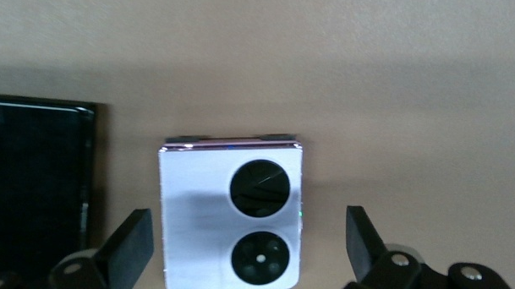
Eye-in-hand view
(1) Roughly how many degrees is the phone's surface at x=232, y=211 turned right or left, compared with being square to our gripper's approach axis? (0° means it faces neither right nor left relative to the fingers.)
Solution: 5 degrees right.
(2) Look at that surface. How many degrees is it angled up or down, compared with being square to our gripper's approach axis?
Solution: 2 degrees down.
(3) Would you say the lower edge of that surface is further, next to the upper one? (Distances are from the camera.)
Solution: Yes.
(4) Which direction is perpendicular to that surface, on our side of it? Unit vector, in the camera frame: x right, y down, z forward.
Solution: (0.04, 0.28, -0.96)
